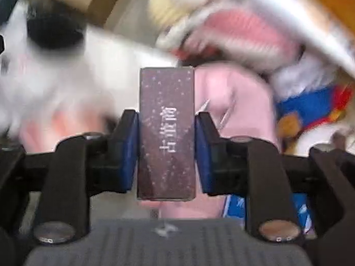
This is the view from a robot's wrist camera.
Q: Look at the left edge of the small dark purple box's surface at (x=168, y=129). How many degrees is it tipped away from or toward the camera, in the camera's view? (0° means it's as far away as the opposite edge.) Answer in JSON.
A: {"direction": "toward", "degrees": 1}
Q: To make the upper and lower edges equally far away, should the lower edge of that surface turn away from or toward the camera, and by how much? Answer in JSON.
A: {"turn": "away", "degrees": 13}
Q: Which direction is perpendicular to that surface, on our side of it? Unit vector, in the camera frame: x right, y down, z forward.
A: x=0.04, y=-0.22, z=-0.98
